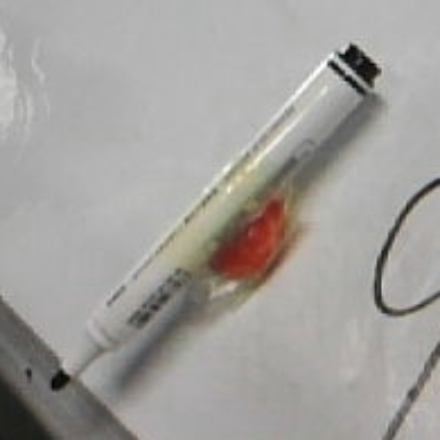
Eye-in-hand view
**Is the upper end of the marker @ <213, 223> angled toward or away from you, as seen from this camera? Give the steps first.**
Ends: upper <372, 60>; lower <53, 388>
Axis, lower to upper (right, down, forward): (0.69, -0.71, -0.14)
Result: Toward

